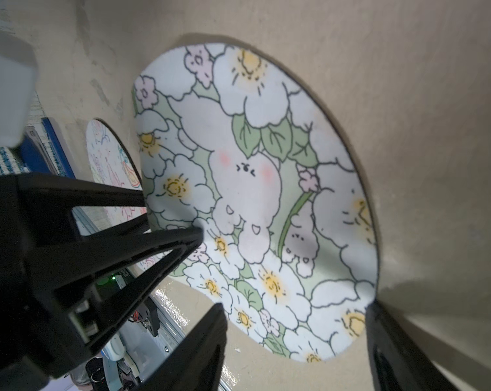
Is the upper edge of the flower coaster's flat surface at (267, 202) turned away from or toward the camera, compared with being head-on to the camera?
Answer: Toward.
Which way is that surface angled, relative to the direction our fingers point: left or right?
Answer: Left.
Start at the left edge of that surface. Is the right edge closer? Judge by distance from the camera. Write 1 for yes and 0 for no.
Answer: 1
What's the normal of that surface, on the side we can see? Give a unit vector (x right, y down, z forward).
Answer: [-0.70, 0.35, -0.62]
